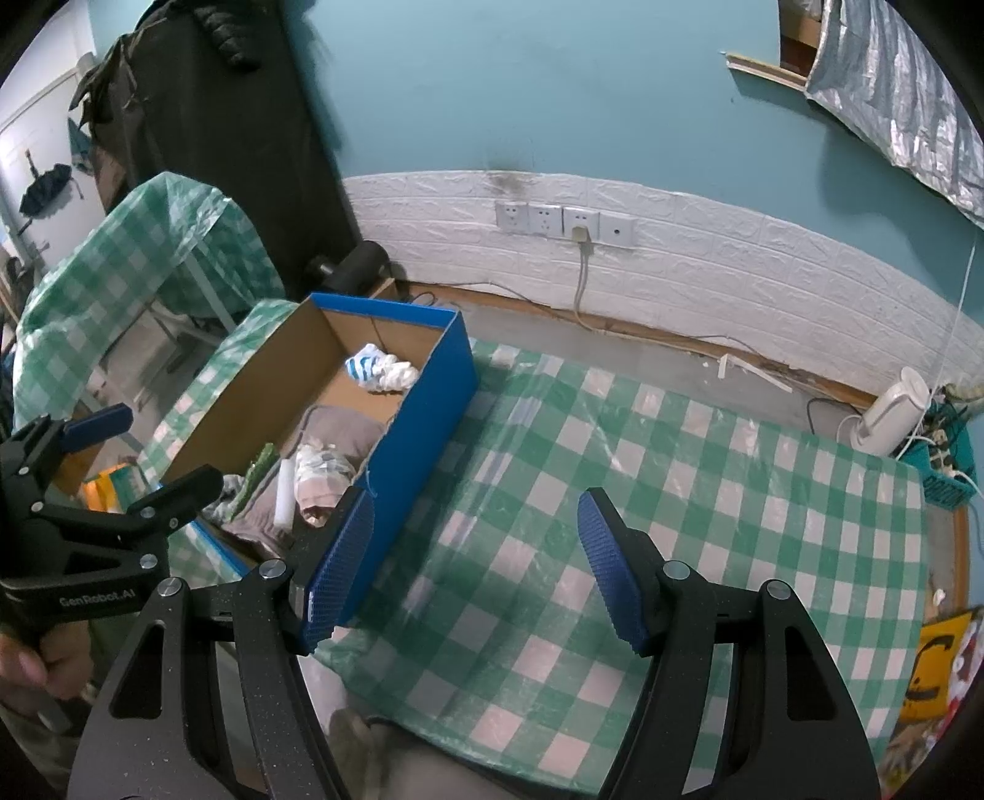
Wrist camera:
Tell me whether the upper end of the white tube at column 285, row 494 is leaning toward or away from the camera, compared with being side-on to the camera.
Away from the camera
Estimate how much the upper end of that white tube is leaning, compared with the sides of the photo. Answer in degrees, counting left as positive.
-3
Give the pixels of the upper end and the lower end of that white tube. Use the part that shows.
column 288, row 457 and column 284, row 530
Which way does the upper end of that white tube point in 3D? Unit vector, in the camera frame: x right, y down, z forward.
[-0.16, -0.84, 0.52]
